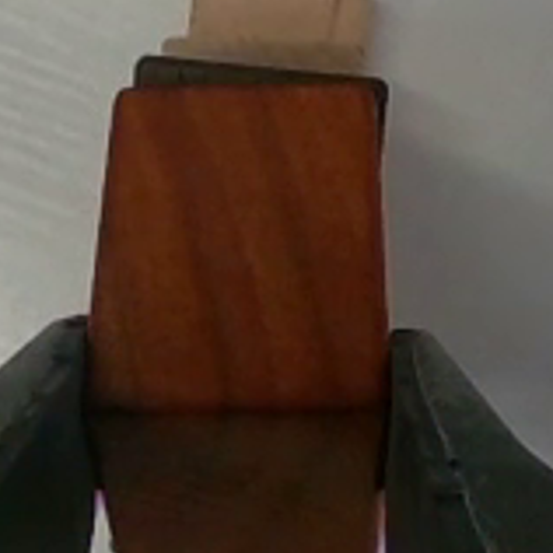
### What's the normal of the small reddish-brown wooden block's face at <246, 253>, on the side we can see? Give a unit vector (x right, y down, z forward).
x=0.00, y=-0.51, z=-0.86

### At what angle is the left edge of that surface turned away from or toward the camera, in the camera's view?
Away by 1°

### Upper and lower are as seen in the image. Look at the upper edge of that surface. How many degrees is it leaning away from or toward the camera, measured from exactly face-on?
Away by 32°

